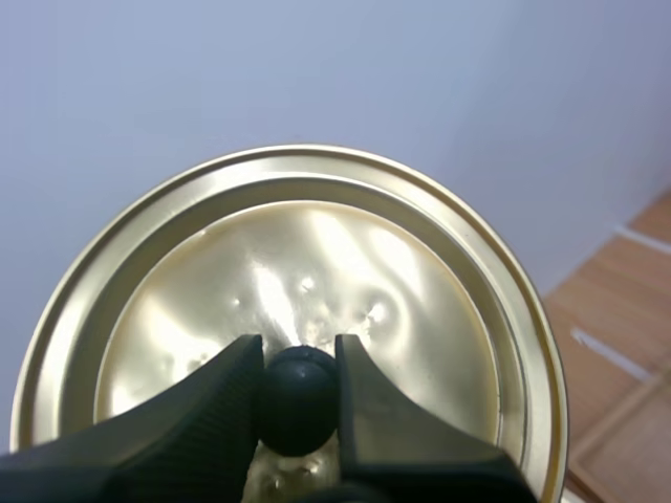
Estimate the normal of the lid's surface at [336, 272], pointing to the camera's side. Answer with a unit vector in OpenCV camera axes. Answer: (0.00, -0.23, -0.97)
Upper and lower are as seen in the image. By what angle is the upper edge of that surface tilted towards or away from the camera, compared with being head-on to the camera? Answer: Away by 10 deg
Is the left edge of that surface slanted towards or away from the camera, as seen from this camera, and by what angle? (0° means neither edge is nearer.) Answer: 0 deg
